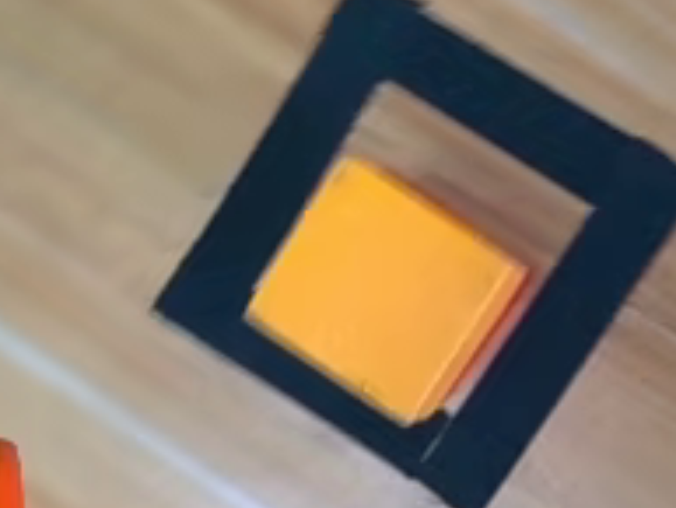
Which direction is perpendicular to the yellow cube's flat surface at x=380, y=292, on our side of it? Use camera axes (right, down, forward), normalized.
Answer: (-0.21, -0.06, -0.98)
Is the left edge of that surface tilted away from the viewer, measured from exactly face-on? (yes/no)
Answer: Yes.
